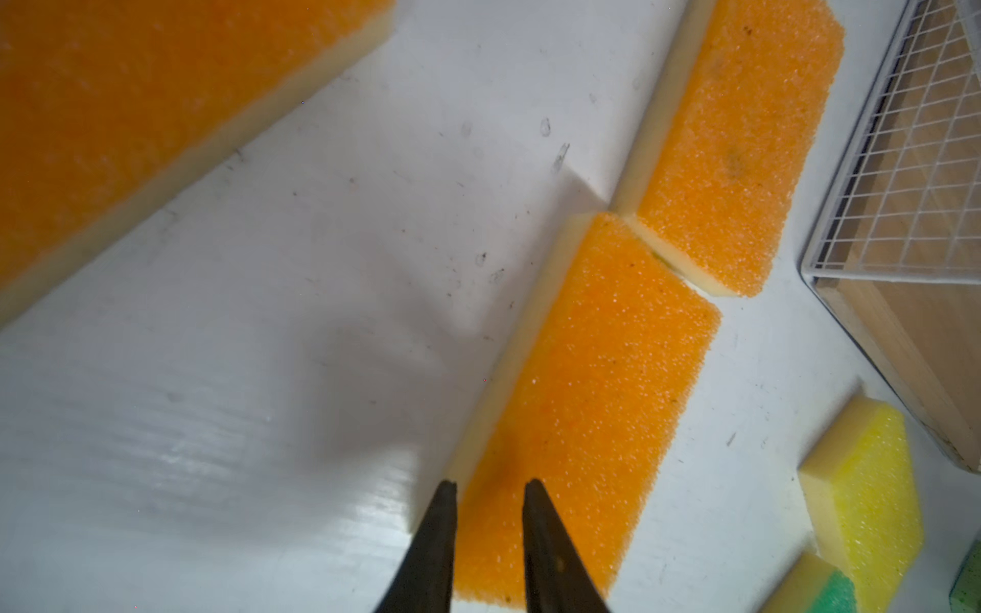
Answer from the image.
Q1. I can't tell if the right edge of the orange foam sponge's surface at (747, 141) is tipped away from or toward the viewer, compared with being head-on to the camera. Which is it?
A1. away

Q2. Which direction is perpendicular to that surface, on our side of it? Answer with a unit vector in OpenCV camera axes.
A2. x=0.38, y=0.12, z=-0.92

